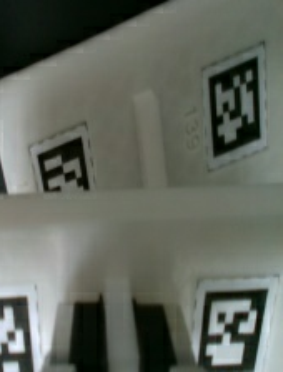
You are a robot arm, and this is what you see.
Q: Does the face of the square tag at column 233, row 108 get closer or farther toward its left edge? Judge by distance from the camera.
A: Closer
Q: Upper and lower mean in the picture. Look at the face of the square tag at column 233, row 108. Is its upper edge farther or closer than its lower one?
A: Closer
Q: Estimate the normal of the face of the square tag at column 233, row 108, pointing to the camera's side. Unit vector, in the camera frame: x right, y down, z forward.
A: (0.13, 0.30, -0.94)
